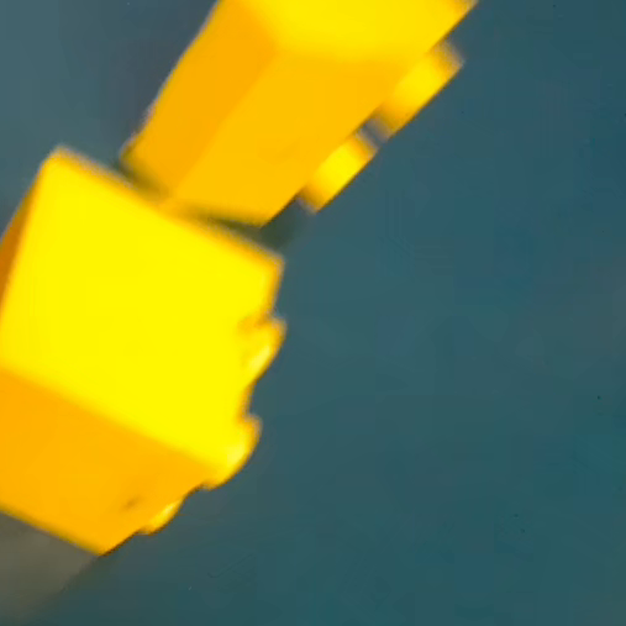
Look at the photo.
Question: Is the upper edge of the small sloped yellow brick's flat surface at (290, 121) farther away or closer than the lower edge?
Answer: Closer

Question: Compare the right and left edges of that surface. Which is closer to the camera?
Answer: Left

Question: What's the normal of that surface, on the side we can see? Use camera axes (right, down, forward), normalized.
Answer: (0.22, 0.86, -0.46)

